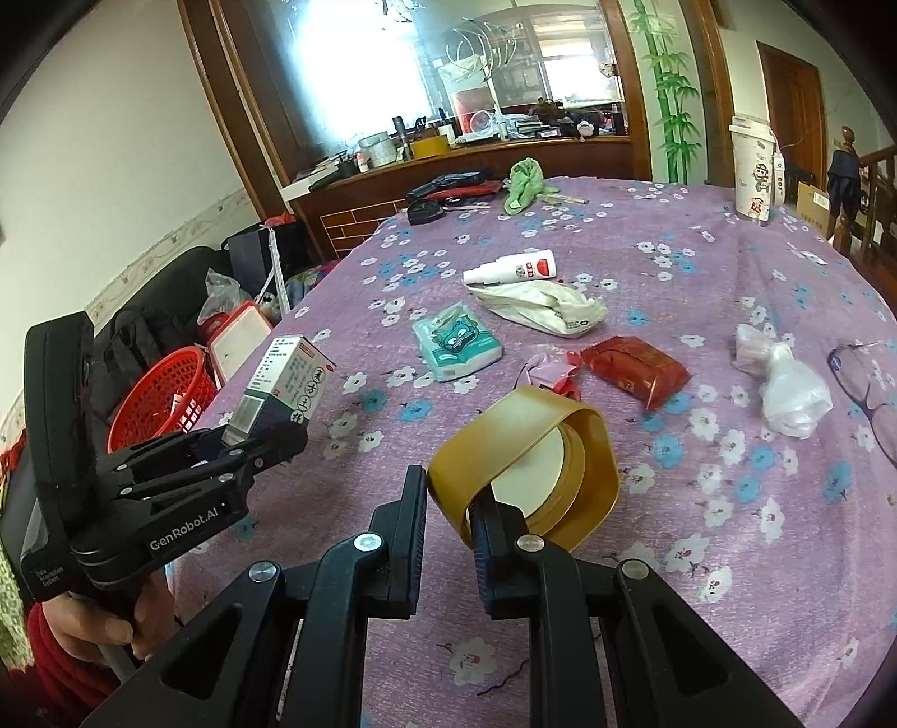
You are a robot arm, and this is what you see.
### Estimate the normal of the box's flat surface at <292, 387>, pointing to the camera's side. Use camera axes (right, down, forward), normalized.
[0.78, 0.01, -0.62]

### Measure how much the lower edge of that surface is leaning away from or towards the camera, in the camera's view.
3 degrees away from the camera

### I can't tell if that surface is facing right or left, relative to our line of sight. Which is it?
right

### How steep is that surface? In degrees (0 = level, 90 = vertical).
79 degrees

